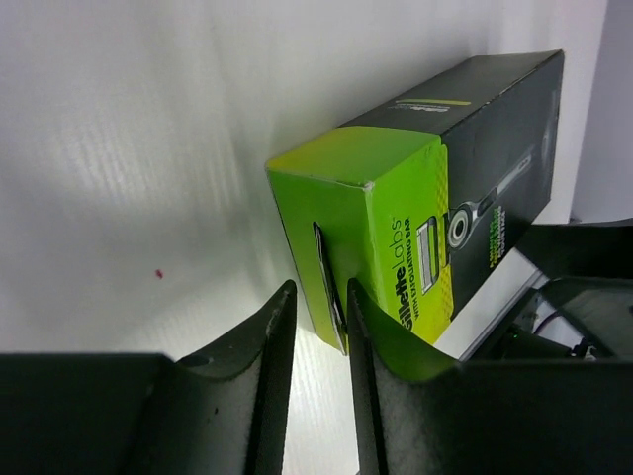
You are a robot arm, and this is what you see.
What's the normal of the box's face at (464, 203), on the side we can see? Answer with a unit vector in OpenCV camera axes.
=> [0.69, 0.23, -0.69]
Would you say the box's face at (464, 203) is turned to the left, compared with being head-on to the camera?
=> no
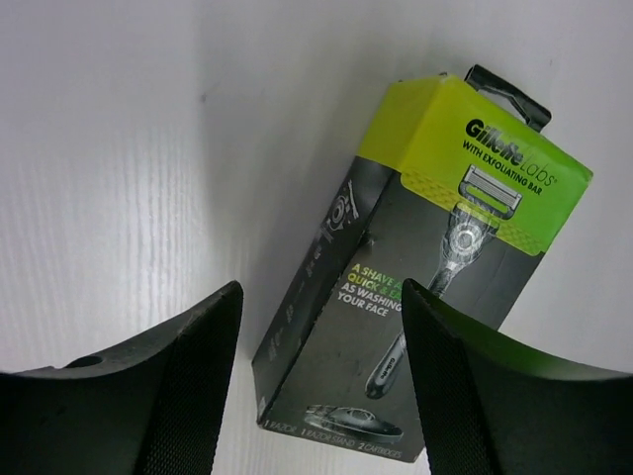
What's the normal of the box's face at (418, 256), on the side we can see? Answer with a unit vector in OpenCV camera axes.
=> [0.20, 0.29, -0.94]
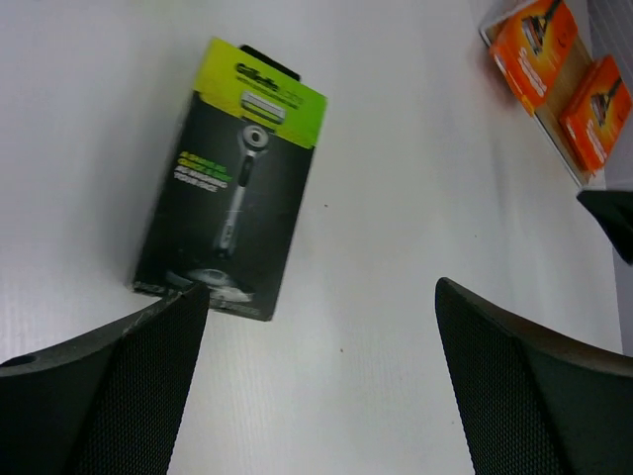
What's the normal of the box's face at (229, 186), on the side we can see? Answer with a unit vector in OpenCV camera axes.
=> [0.49, -0.08, -0.87]
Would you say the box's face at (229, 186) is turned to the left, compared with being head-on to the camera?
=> no
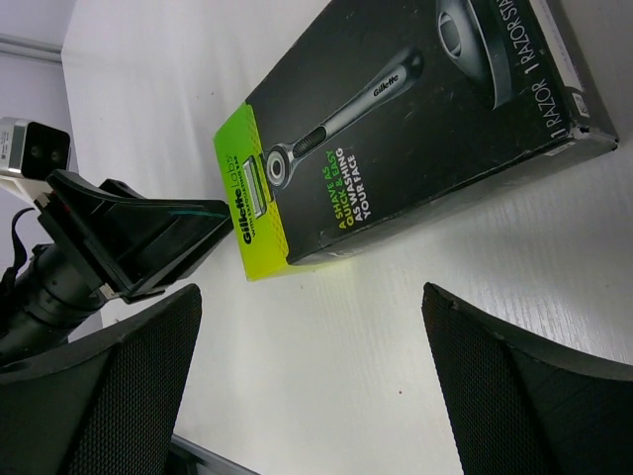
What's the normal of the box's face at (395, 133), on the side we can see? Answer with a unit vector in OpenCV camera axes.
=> [-0.73, 0.09, -0.68]
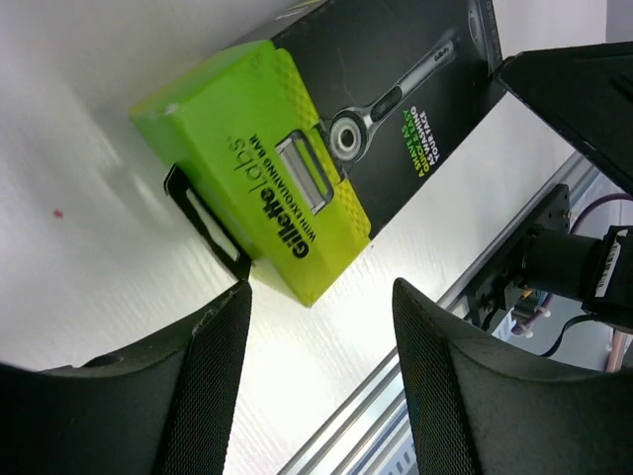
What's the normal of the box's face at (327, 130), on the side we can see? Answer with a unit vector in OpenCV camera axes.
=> [0.61, 0.20, -0.77]
